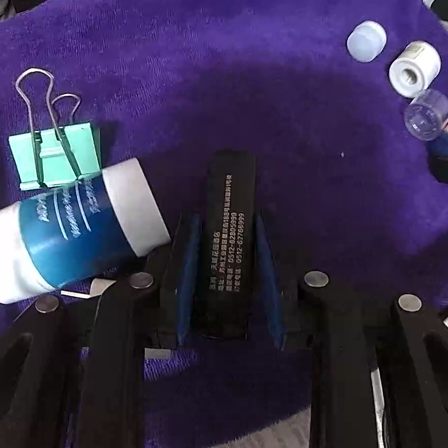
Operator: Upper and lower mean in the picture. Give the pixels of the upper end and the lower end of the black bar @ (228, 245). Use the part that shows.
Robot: (234, 151) and (221, 339)
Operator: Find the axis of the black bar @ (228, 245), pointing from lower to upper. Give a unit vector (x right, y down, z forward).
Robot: x=0.08, y=-0.96, z=0.26
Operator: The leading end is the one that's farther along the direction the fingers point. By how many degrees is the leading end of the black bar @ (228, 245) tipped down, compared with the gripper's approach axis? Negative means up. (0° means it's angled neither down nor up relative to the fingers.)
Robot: -45
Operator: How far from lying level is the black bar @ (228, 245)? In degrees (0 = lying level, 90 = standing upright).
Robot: 1 degree.
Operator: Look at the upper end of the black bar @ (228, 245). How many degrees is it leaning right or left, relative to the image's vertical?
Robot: Right by 4 degrees.
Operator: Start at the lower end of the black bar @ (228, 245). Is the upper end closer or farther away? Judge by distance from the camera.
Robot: Farther away.
